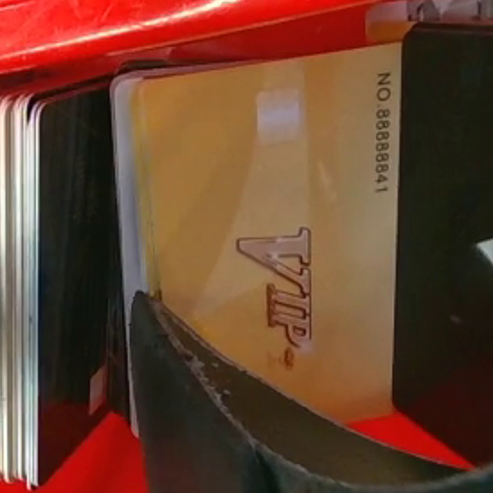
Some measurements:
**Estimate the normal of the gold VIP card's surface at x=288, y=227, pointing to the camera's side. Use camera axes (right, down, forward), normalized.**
(0.30, 0.33, -0.90)

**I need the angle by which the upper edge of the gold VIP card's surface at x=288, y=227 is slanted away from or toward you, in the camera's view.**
19 degrees toward

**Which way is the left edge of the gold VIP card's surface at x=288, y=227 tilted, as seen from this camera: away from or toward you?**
Toward

